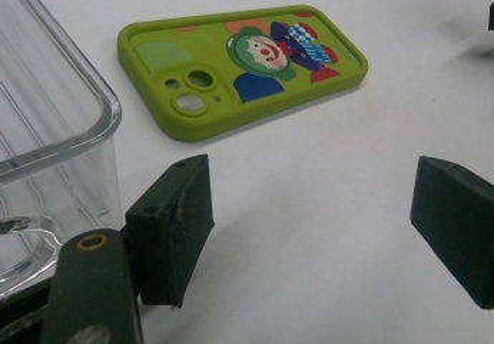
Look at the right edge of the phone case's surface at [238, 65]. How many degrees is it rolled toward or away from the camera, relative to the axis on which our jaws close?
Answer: Away from the camera by 18 degrees
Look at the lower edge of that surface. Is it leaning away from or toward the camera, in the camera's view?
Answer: Toward the camera
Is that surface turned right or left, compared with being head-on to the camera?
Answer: Right
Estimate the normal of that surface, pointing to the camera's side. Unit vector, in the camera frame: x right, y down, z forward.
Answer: x=0.21, y=-0.52, z=-0.83
